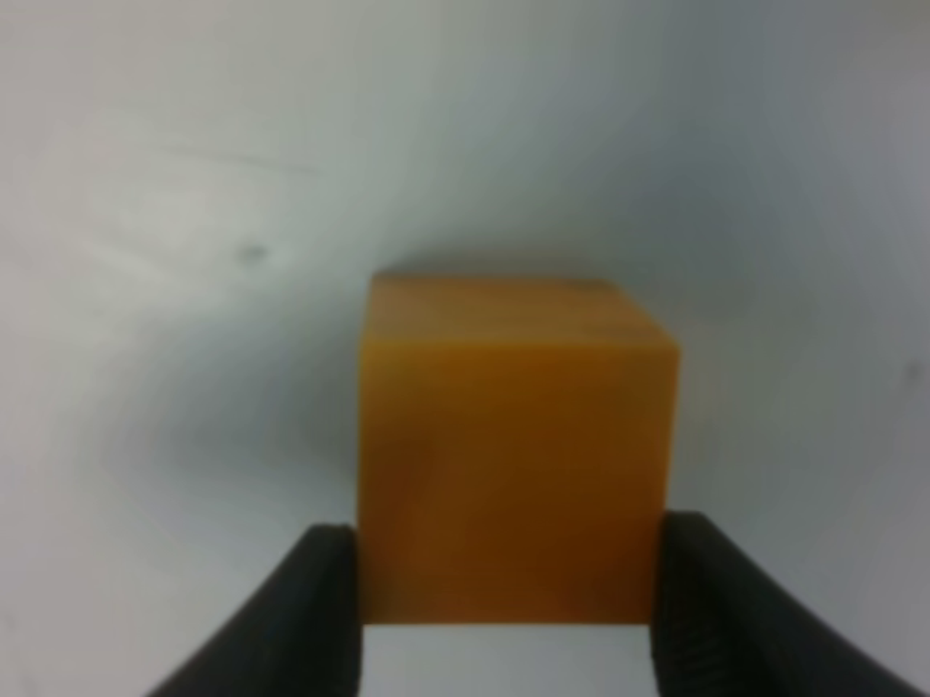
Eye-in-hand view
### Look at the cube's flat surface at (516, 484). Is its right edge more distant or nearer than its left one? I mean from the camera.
More distant

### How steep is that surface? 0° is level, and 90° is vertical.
1 deg

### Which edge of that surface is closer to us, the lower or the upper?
The upper edge

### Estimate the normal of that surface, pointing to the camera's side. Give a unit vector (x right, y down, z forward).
[0.09, 0.24, -0.97]

